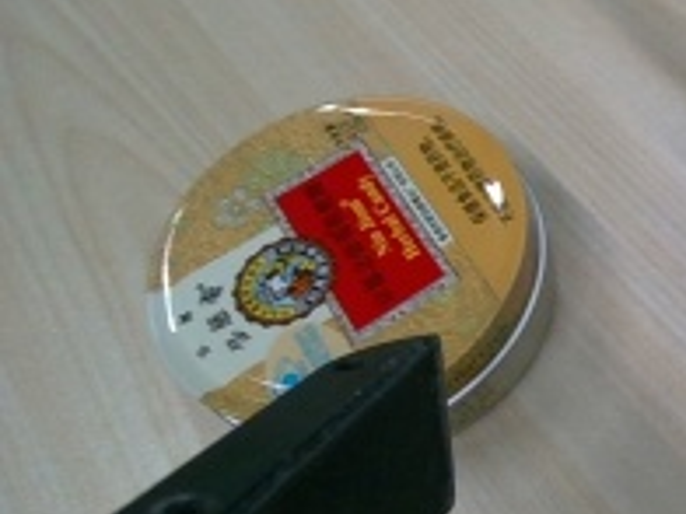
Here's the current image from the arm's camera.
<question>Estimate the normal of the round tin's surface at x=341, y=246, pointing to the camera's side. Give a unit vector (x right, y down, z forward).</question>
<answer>(-0.43, -0.47, -0.77)</answer>
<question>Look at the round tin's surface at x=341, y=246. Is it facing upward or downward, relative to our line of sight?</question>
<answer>upward</answer>
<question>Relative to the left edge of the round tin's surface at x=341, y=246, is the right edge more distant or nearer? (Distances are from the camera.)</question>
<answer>nearer</answer>
